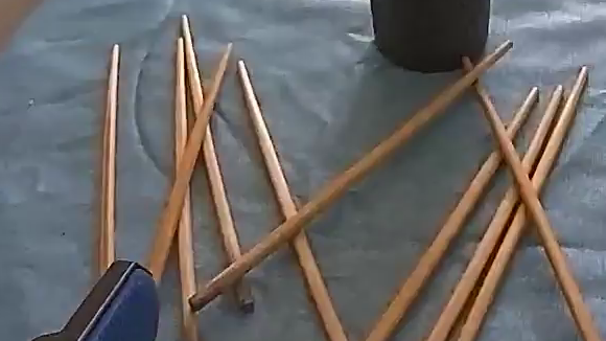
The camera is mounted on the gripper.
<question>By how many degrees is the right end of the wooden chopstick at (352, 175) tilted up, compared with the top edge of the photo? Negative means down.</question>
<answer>40</answer>
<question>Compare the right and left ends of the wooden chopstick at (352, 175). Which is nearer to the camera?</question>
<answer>Left</answer>
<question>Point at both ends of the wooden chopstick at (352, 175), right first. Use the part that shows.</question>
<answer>(510, 42) and (192, 306)</answer>
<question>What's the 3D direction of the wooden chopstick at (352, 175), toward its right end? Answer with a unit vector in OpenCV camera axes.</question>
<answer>(0.75, -0.59, 0.29)</answer>
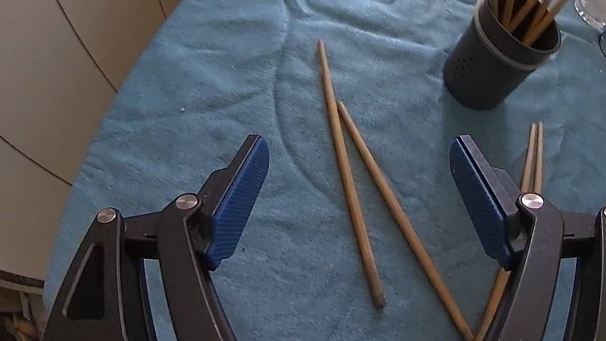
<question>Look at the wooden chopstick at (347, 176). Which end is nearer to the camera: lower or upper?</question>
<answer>Lower</answer>
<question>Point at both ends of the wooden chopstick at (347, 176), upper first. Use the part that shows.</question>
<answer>(318, 40) and (381, 307)</answer>
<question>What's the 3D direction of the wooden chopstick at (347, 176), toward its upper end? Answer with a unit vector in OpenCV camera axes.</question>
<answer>(-0.15, -0.95, 0.28)</answer>
